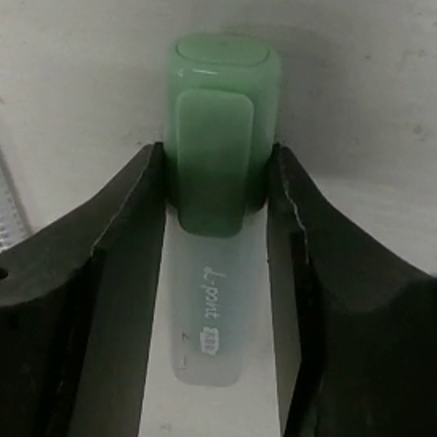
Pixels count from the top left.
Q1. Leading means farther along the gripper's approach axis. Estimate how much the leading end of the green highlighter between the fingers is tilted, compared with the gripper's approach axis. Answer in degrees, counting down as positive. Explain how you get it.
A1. Ends: upper column 228, row 35; lower column 209, row 384
Axis, lower to upper (right, down, forward): [0.04, -0.70, -0.72]
Fingers: [0.03, -0.89, 0.46]
Result: -73

